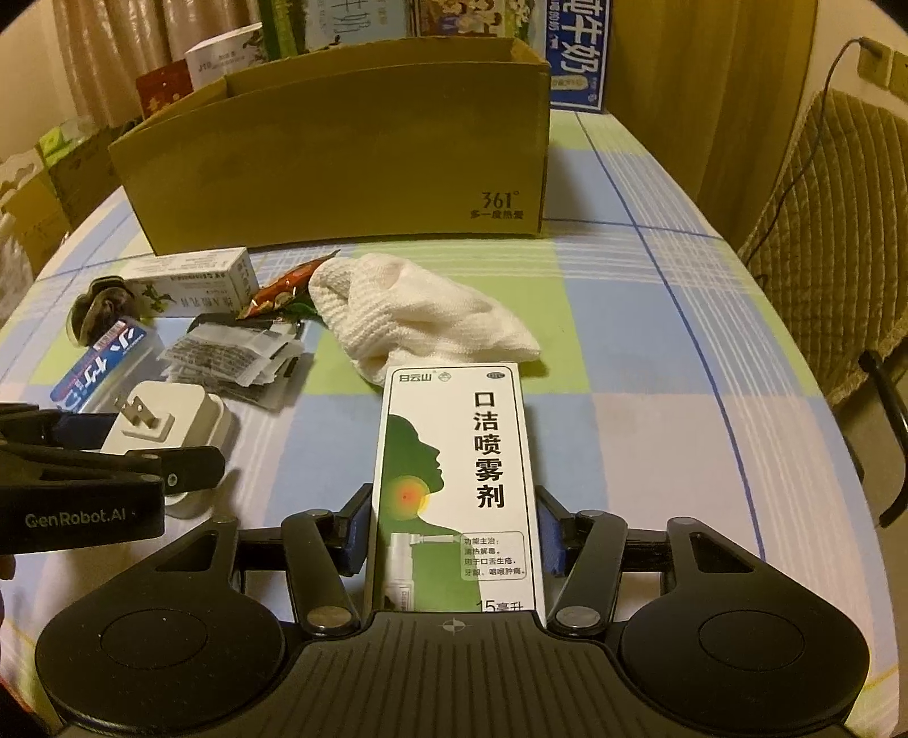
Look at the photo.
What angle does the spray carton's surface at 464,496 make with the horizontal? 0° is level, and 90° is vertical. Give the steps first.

Normal (right, down, forward): x=-0.05, y=-0.67, z=-0.74
Up: x=-0.04, y=-0.66, z=-0.75
Result: 1 deg

